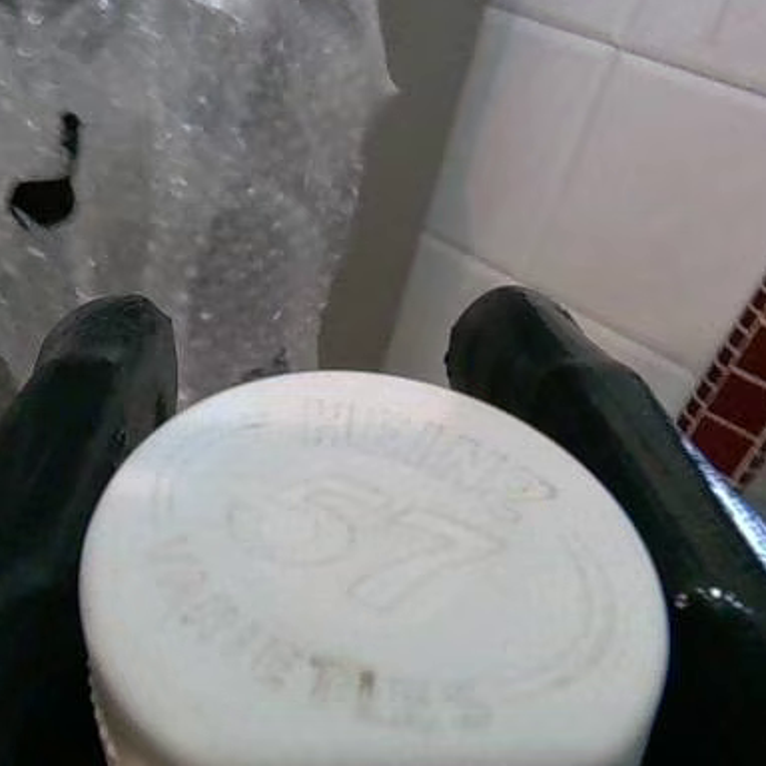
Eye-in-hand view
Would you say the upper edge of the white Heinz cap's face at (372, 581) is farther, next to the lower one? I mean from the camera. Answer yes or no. Yes.
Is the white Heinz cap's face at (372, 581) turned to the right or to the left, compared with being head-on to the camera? To the right.
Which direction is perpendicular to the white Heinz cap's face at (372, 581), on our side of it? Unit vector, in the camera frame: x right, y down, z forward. (0.14, -0.62, -0.77)
